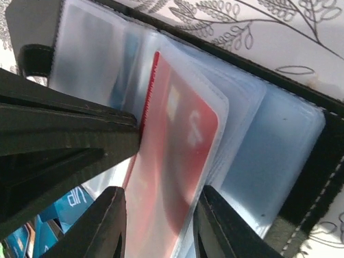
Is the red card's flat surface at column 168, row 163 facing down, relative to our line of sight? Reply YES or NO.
YES

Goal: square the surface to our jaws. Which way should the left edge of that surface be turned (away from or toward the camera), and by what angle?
turn it toward the camera by 48 degrees

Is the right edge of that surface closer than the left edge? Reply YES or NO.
YES

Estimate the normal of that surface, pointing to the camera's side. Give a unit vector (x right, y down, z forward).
(-0.74, 0.11, -0.67)

